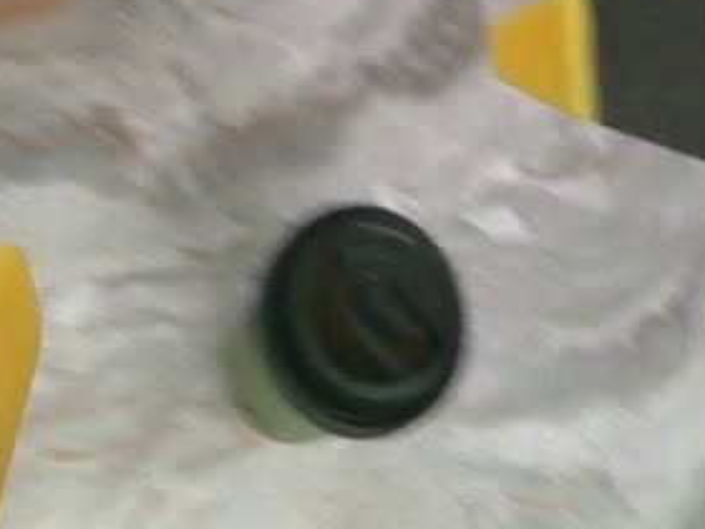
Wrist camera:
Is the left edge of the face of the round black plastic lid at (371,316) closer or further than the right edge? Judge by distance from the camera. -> Closer
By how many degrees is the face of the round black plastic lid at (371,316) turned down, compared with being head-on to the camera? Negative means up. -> -15
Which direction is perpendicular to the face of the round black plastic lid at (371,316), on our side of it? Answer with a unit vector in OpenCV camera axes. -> [0.37, -0.27, -0.89]
